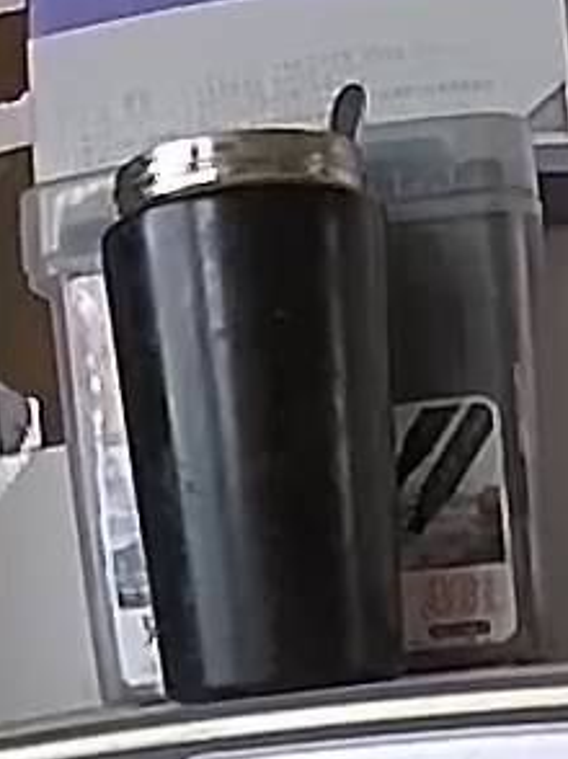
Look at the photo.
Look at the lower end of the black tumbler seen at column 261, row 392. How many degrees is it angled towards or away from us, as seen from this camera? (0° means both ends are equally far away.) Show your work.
Ends: lower column 289, row 695; upper column 238, row 95
Axis, upper to lower (right, down, forward): (0.09, 0.98, -0.15)
Result: towards by 8 degrees
